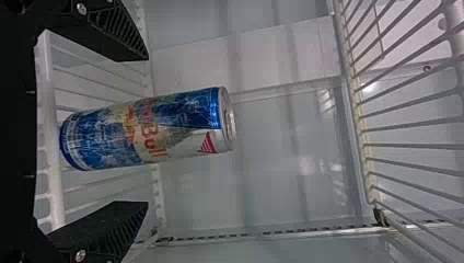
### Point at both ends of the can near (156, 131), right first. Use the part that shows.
(234, 118) and (60, 147)

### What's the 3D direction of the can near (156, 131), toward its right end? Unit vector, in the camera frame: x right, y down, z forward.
x=0.98, y=-0.15, z=-0.16

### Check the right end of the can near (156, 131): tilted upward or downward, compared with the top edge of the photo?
upward

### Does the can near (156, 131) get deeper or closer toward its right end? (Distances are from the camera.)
closer

